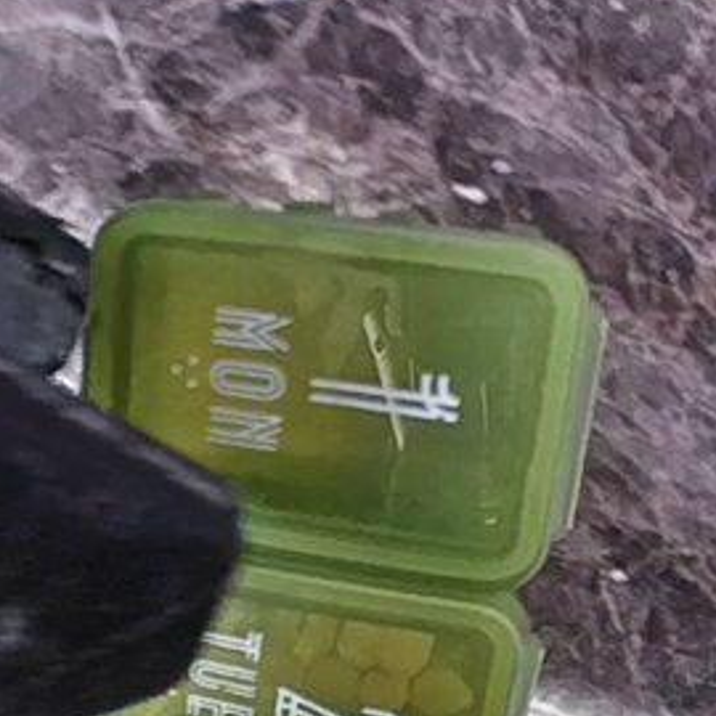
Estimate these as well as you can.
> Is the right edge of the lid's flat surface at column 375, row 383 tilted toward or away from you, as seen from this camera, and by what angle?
8° toward me.
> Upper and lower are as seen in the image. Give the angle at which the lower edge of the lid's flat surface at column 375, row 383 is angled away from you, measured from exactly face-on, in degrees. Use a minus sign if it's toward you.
9
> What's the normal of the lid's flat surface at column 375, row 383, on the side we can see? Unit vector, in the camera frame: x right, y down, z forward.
x=-0.15, y=0.13, z=-0.98
